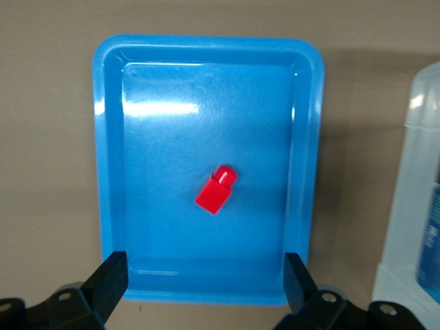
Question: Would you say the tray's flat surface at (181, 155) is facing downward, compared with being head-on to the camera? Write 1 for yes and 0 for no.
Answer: 1

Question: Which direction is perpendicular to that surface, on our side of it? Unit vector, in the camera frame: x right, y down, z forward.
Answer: x=-0.02, y=0.18, z=-0.98

